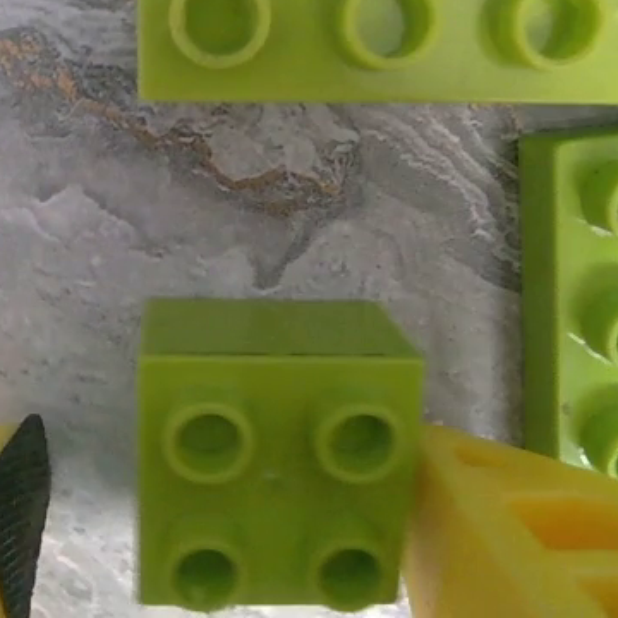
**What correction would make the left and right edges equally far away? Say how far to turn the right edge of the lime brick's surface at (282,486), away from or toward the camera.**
Turn it 7 degrees toward the camera

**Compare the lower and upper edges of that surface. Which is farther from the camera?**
Lower

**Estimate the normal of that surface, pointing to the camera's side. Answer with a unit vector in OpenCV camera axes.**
x=0.15, y=0.30, z=-0.94

